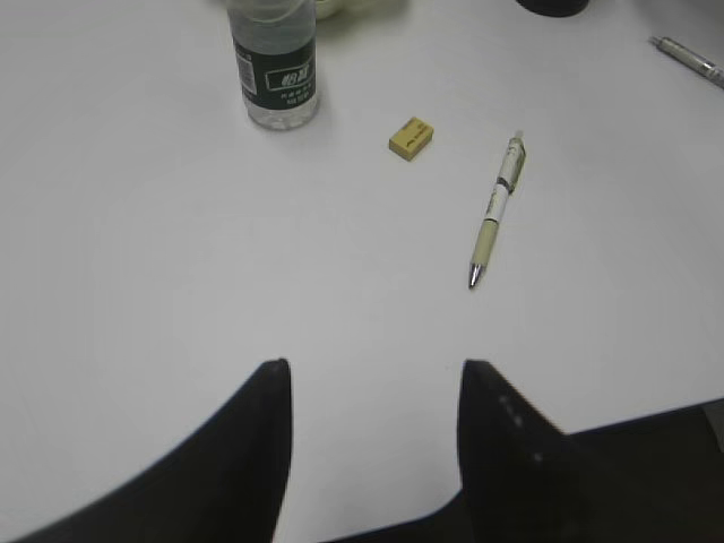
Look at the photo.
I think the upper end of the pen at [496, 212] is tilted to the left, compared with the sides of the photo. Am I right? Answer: No
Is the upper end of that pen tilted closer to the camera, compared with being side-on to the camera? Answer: No
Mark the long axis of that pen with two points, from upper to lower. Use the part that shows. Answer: [523, 132] and [470, 288]
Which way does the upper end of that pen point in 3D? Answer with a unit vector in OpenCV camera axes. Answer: [0.37, -0.81, 0.46]
